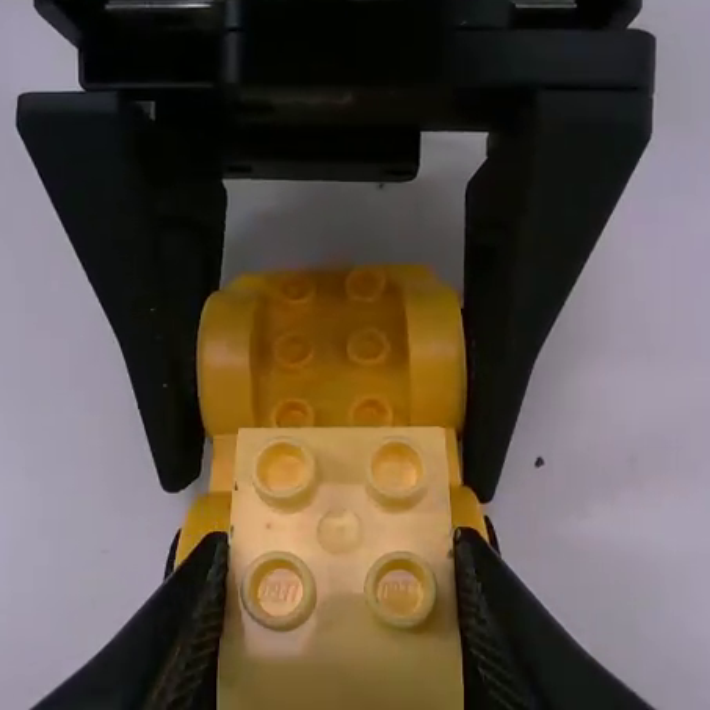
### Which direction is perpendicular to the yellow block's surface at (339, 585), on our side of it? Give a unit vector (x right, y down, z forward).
[0.00, -0.45, -0.89]

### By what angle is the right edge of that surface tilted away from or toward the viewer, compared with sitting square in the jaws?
0°

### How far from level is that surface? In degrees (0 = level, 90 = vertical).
2°

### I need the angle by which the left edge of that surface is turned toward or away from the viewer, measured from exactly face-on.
1° away

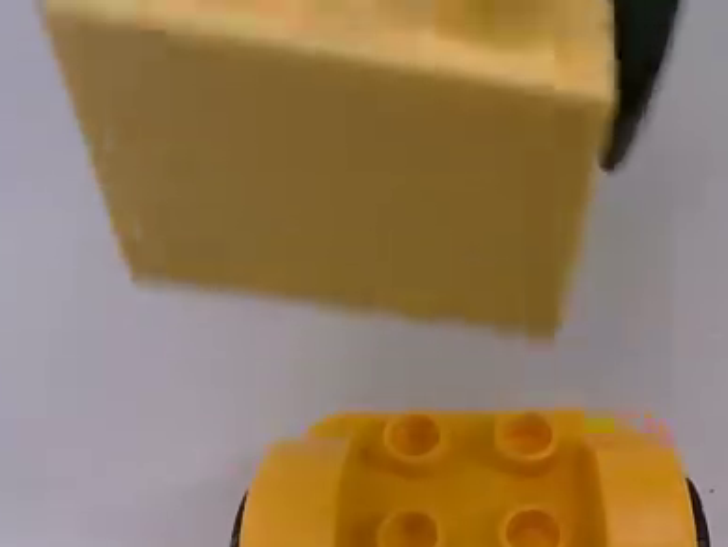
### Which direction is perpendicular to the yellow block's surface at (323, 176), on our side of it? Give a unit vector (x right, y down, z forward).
[-0.18, 0.47, -0.86]

